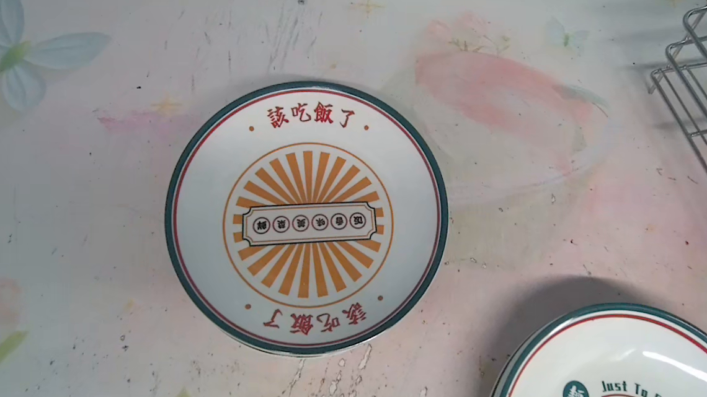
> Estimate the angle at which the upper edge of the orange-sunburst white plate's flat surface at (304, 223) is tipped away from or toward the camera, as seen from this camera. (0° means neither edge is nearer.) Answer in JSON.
{"direction": "away", "degrees": 21}
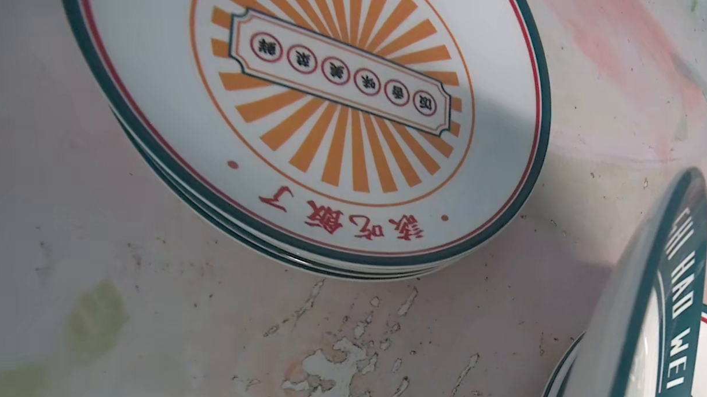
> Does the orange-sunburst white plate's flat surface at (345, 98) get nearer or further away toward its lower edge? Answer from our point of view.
nearer
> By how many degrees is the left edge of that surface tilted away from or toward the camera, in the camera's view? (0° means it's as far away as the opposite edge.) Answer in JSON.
{"direction": "toward", "degrees": 6}
